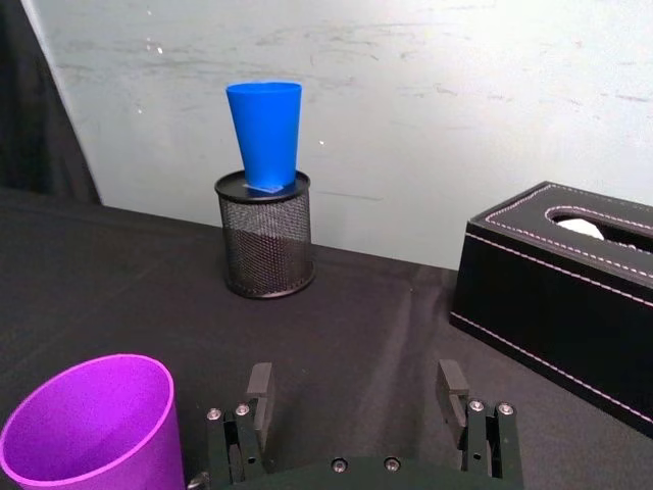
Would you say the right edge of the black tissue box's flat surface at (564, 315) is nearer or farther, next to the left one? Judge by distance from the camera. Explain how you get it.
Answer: Normal (right, down, forward): [-0.75, 0.34, -0.57]
Result: Nearer
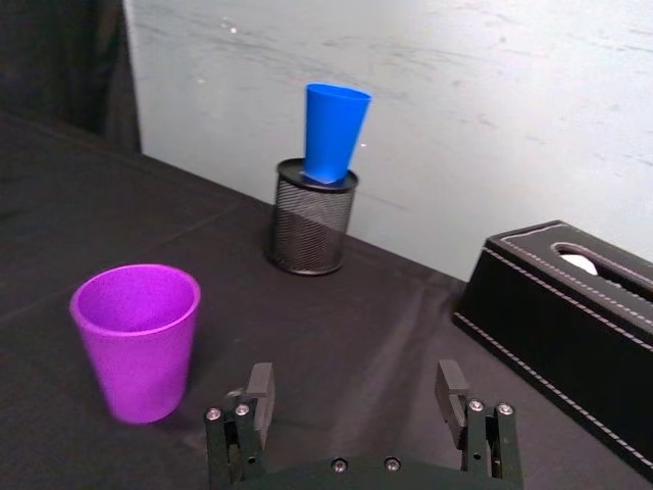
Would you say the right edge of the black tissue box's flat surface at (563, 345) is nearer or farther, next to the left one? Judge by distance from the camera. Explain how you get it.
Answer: Normal (right, down, forward): [-0.81, 0.18, -0.56]
Result: Nearer
